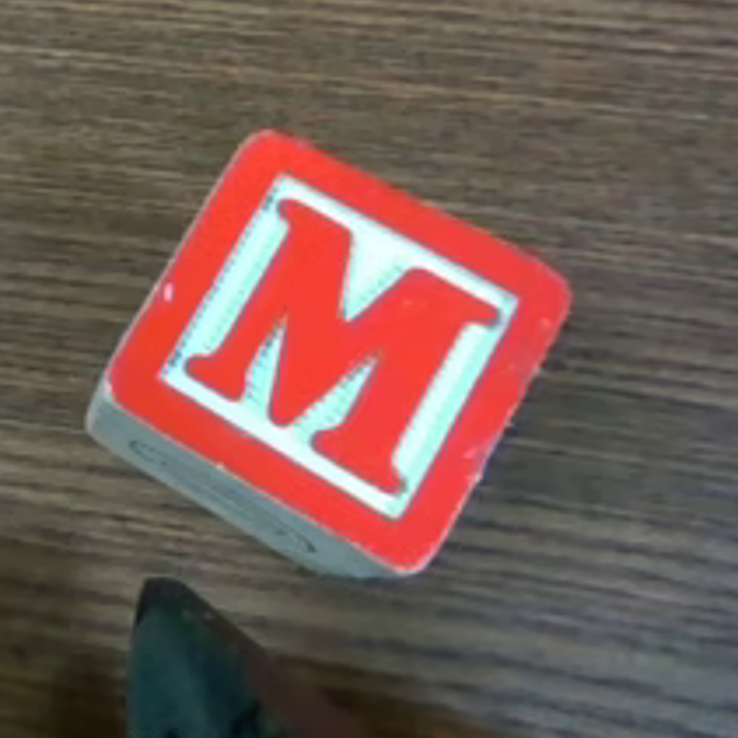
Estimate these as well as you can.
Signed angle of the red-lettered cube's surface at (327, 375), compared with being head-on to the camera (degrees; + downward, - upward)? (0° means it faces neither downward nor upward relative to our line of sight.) -10
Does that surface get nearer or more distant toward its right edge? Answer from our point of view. More distant
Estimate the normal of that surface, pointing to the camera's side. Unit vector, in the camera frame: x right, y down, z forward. [0.24, -0.18, -0.95]
